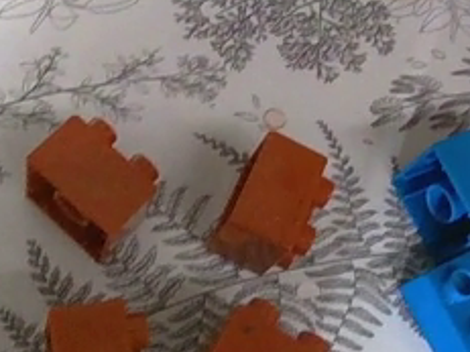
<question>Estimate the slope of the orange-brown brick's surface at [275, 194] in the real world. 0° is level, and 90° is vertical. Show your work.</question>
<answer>Normal (right, down, forward): x=0.21, y=-0.36, z=-0.91
Up: x=0.24, y=-0.34, z=-0.91
Result: 2 degrees</answer>
